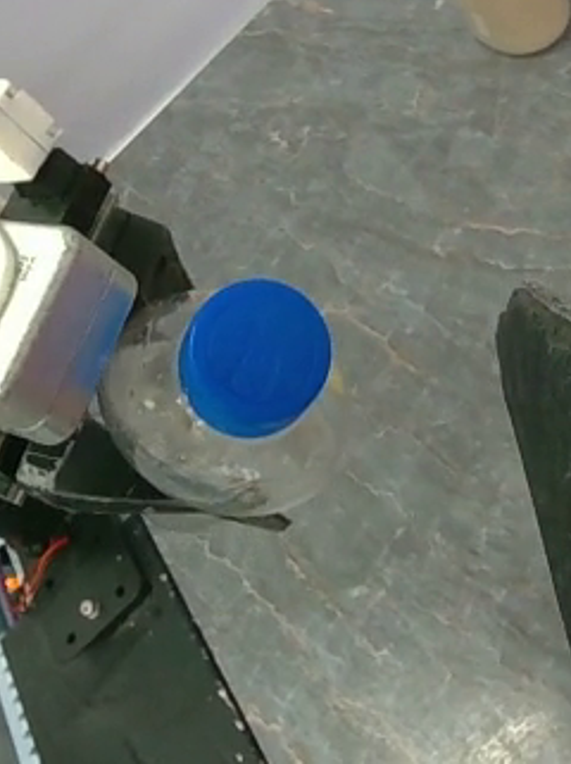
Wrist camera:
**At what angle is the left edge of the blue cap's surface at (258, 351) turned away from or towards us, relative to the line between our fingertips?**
1 deg away

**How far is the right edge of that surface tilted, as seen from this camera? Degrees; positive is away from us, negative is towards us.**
0

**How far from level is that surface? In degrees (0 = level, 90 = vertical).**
37 deg

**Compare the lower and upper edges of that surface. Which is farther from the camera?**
Upper

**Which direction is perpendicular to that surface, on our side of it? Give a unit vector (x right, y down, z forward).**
(0.03, -0.11, -0.99)

